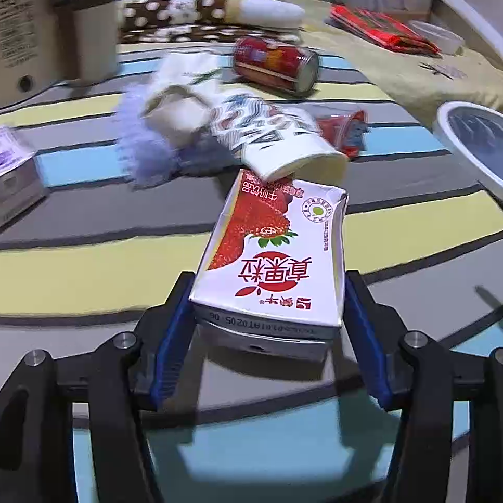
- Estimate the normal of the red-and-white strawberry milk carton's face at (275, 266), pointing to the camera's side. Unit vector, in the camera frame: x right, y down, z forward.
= x=0.05, y=-0.63, z=-0.77
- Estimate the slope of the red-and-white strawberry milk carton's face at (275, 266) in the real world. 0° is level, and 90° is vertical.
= 2°.
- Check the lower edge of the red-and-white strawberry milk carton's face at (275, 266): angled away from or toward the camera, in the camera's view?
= Toward.
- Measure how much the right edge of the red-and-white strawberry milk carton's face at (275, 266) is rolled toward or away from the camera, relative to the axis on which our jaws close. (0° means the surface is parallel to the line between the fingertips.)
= 5° away.
